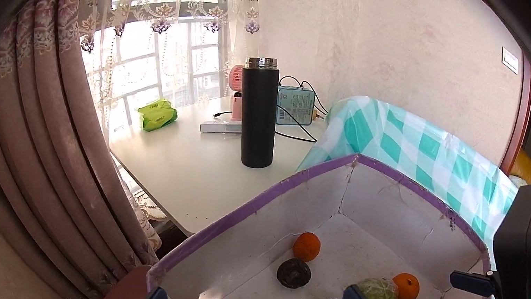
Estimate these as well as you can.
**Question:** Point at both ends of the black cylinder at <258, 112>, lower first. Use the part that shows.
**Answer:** <257, 167> and <260, 58>

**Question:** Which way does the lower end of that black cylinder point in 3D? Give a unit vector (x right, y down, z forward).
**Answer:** (-0.04, 0.90, 0.43)

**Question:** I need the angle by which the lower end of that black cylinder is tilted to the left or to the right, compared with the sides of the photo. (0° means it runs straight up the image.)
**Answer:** 1 degree left

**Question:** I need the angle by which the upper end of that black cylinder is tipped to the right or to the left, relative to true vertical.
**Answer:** 1 degree left

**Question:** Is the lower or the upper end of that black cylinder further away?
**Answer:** lower

